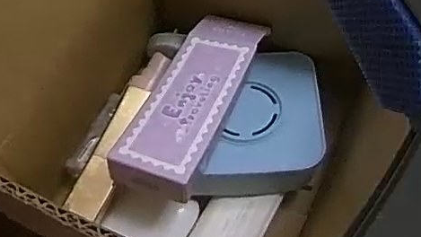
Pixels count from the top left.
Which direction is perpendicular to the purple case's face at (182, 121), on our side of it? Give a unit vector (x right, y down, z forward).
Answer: (0.01, -0.53, -0.85)
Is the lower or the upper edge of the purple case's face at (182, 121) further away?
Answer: the upper edge
